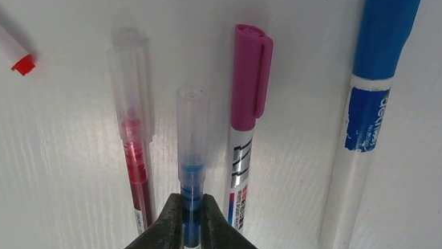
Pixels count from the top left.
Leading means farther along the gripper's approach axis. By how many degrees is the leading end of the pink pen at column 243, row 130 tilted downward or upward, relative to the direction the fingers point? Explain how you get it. Ends: upper column 255, row 25; lower column 232, row 229
Axis, lower to upper (right, down, forward): x=0.05, y=-0.87, z=-0.49
Fingers: x=-0.06, y=-0.70, z=0.71
Result: Up by 75°
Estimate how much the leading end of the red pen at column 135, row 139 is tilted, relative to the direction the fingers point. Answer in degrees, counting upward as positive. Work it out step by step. Ends: upper column 124, row 41; lower column 145, row 232
Axis, lower to upper (right, down, forward): x=0.02, y=-0.93, z=-0.37
Fingers: x=-0.06, y=-0.70, z=0.71
Result: 67
